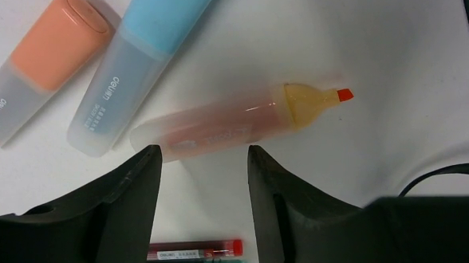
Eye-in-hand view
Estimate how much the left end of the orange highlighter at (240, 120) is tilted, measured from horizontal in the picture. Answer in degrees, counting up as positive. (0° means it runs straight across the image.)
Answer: -14
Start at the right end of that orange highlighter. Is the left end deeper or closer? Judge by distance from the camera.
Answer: deeper
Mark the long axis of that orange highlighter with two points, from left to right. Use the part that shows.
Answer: (132, 147) and (352, 92)
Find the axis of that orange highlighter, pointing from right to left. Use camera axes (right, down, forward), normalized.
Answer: x=-0.94, y=0.23, z=0.26
